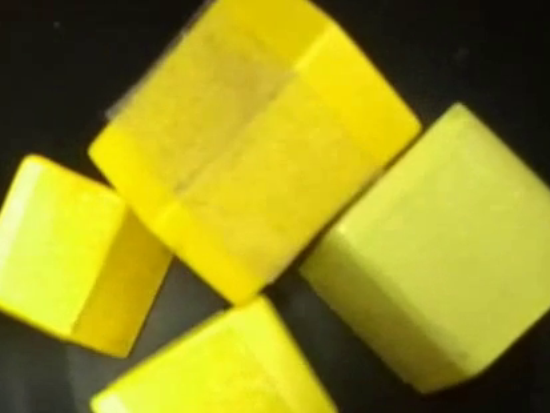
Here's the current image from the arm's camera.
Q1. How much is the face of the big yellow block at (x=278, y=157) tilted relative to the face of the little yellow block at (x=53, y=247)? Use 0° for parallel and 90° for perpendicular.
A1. 10 degrees

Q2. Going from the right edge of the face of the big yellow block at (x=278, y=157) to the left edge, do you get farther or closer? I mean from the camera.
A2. Closer

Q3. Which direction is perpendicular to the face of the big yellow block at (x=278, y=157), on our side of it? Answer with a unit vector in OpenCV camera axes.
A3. (0.22, 0.05, -0.97)

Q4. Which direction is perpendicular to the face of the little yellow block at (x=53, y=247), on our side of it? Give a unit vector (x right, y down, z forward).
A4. (0.08, -0.04, -1.00)

